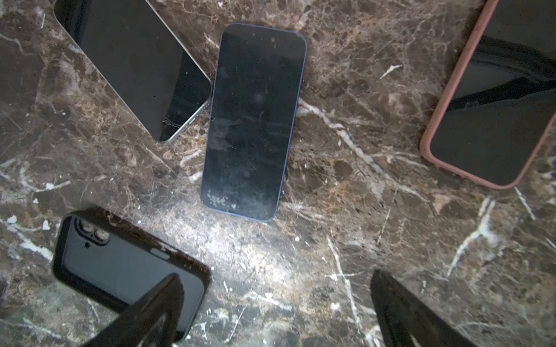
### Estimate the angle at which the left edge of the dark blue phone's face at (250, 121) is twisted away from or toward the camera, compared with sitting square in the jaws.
Away from the camera by 7 deg

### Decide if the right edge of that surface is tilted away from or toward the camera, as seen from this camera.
Toward the camera

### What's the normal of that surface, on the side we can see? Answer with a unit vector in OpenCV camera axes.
[-0.11, 0.11, -0.99]

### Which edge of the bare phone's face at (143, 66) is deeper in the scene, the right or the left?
The left edge

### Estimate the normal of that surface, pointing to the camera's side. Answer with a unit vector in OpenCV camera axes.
[-0.07, 0.11, -0.99]

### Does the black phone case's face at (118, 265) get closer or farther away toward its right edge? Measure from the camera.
Closer

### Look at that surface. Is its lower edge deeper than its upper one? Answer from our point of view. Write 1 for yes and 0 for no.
1

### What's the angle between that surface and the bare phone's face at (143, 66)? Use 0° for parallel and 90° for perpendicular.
1 deg

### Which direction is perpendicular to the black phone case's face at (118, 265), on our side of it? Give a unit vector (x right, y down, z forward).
[-0.10, 0.12, -0.99]

